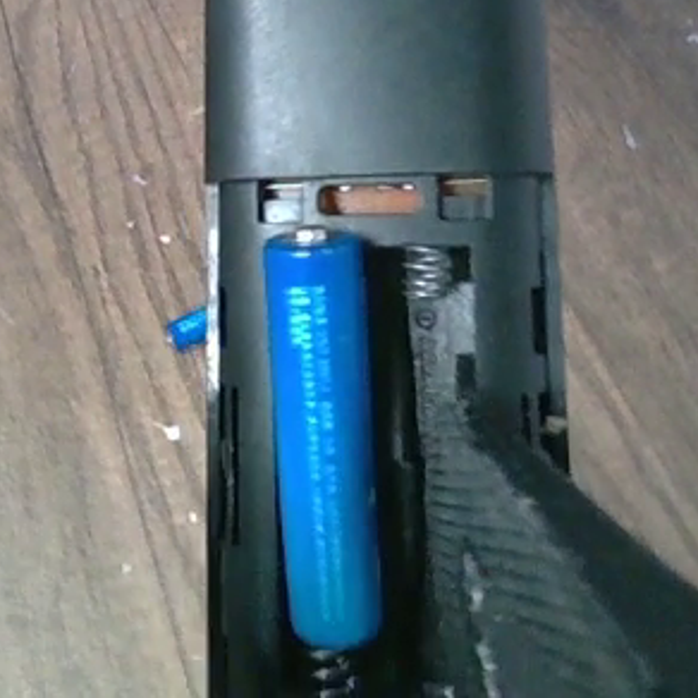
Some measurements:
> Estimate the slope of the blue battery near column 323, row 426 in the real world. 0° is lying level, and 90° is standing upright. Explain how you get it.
Ends: upper column 309, row 227; lower column 337, row 651
Axis, lower to upper (right, down, forward): [-0.05, -0.98, -0.17]
Up: [0.10, -0.31, -0.95]
Result: 27°
